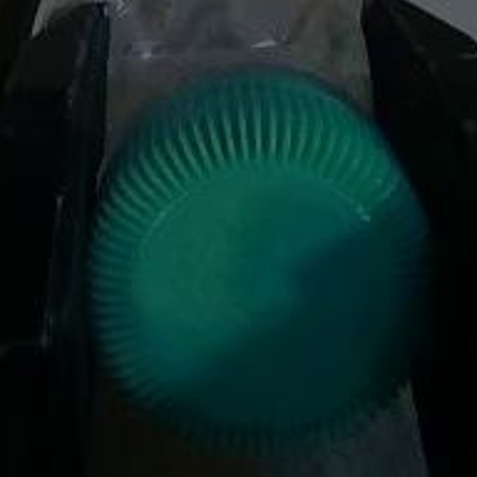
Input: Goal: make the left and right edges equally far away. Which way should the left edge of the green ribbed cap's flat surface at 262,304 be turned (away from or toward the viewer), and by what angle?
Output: turn it away from the viewer by 3°
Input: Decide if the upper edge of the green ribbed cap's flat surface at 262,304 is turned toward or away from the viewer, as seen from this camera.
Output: toward
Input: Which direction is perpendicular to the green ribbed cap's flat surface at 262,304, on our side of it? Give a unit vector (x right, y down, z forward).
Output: [0.03, 0.24, -0.97]
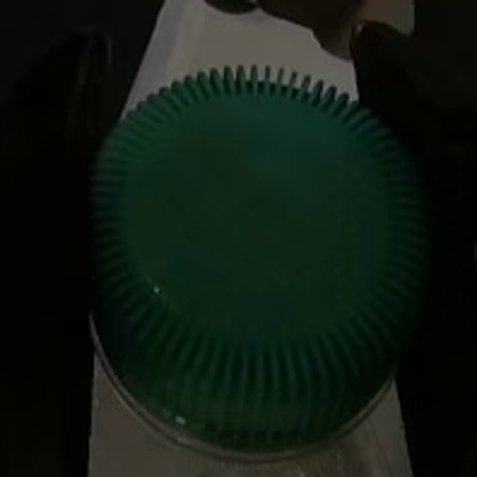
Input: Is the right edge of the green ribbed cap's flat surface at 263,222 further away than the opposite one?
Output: yes
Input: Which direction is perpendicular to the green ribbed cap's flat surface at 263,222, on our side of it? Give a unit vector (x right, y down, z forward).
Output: [0.17, -0.37, -0.91]
